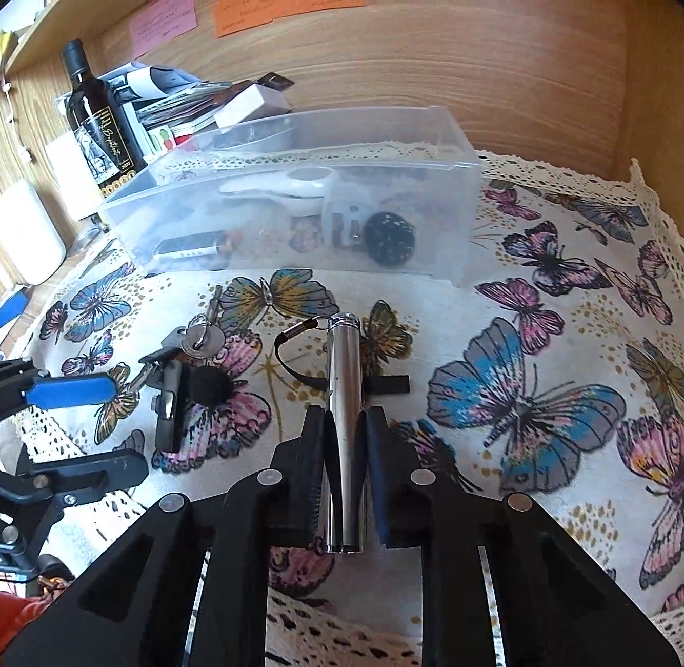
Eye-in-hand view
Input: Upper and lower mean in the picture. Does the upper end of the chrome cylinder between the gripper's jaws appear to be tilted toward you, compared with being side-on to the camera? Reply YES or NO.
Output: NO
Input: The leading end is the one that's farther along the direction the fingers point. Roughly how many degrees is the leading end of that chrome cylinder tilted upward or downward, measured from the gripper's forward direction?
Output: 42° upward.
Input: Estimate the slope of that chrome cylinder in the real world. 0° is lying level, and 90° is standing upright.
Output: 5°.
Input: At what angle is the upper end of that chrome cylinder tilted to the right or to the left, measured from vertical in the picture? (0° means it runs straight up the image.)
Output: 1° to the left.
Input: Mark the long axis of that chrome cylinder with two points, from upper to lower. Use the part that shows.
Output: 344,313 and 347,552
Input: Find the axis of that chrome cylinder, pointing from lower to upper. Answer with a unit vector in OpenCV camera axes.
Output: (0.00, -0.82, 0.57)
